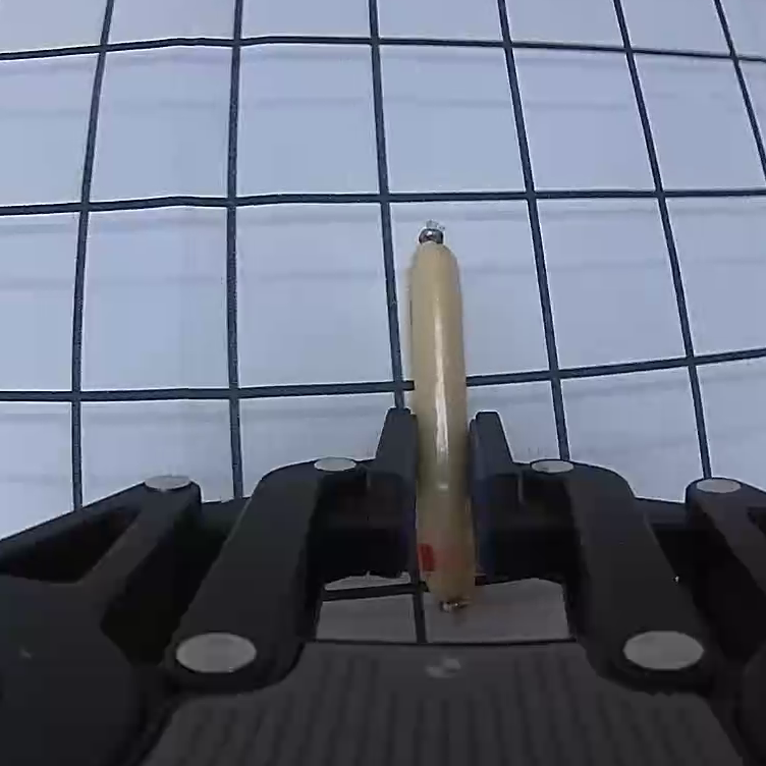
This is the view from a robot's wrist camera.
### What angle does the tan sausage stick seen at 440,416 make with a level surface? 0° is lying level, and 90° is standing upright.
8°

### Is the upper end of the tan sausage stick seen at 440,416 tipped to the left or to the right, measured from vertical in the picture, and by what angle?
3° left

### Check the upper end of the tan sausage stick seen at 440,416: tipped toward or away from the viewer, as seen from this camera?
away

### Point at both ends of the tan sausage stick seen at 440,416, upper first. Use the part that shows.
430,222 and 450,608

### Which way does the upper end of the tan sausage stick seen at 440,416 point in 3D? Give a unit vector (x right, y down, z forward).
[-0.02, -0.96, 0.29]

